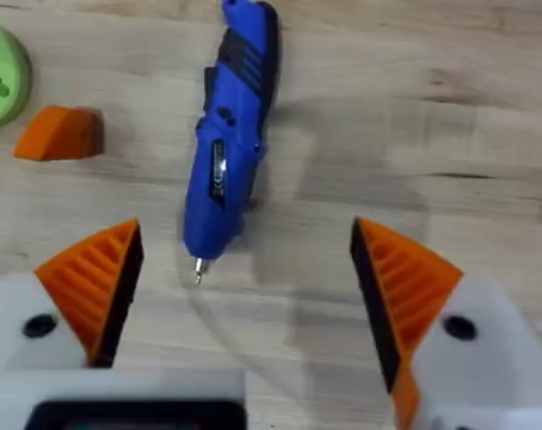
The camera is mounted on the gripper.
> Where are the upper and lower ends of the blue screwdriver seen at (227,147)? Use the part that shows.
(258,1) and (199,282)
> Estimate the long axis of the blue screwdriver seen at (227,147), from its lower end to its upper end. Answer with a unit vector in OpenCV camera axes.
(0.22, -0.97, -0.09)
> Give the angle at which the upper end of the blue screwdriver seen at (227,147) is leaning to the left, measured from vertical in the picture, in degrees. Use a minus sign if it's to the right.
-12
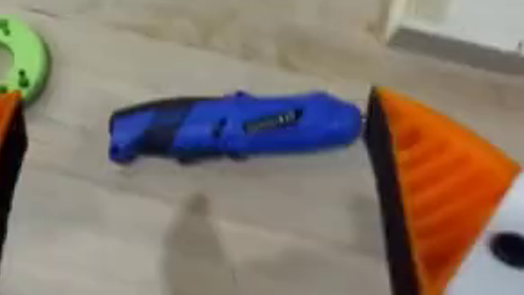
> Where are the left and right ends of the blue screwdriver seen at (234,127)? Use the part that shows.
(109,132) and (363,123)
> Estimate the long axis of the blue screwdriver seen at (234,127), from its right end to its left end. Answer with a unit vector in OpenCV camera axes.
(-1.00, 0.04, -0.06)
